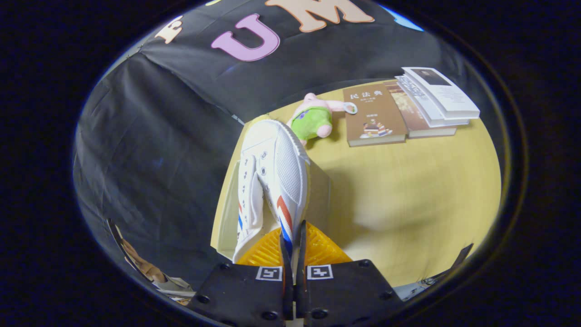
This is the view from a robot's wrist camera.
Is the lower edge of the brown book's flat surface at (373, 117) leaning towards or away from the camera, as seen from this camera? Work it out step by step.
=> Normal (right, down, forward): x=-0.55, y=-0.42, z=-0.73
Result: towards the camera
